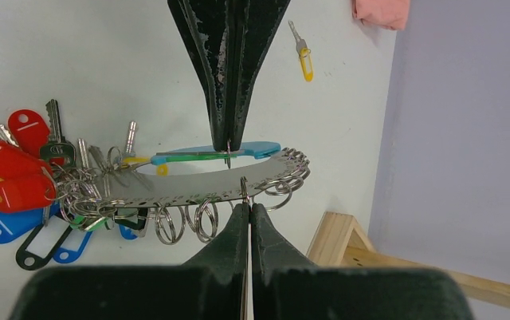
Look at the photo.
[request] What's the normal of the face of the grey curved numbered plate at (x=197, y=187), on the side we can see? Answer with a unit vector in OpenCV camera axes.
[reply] x=-0.23, y=-0.93, z=-0.30
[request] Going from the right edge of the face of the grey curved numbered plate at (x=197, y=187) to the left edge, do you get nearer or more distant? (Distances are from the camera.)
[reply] More distant
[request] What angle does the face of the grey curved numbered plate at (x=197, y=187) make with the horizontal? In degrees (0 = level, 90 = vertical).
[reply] 89°
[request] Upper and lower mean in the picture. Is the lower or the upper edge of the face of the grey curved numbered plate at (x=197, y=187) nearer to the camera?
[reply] Lower
